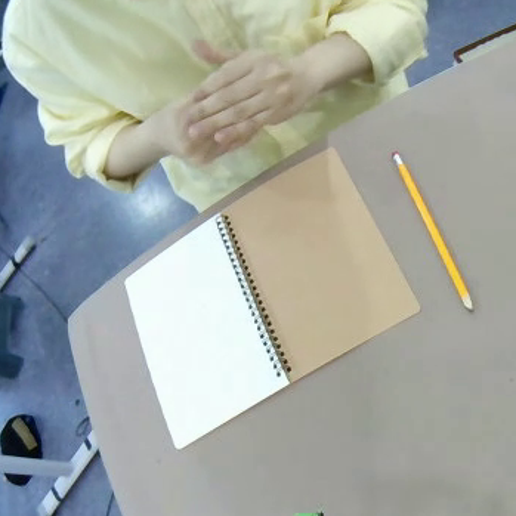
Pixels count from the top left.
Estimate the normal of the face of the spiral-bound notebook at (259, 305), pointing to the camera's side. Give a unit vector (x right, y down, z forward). (-0.45, -0.35, -0.82)
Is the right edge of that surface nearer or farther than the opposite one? nearer
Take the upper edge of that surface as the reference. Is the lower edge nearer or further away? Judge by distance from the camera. nearer
